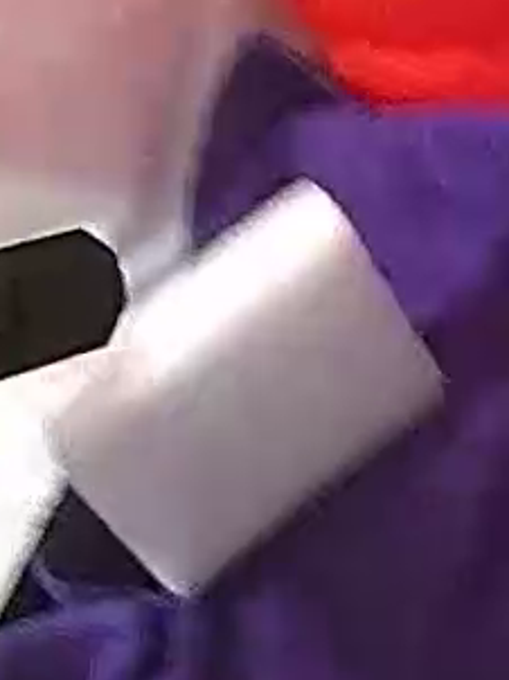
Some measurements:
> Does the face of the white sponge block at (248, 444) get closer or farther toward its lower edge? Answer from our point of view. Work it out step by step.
Normal (right, down, forward): (0.29, 0.52, -0.80)
Result: Farther.
